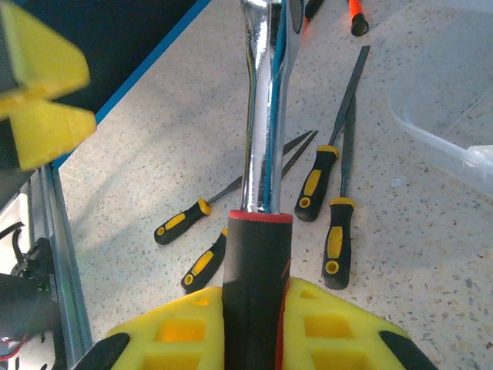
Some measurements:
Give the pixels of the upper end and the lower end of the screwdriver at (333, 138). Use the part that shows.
(367, 45) and (302, 220)
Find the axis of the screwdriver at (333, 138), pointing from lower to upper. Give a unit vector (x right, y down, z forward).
(0.40, -0.83, 0.38)
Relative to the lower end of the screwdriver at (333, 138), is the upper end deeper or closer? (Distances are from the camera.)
deeper
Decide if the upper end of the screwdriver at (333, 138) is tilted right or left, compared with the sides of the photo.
right
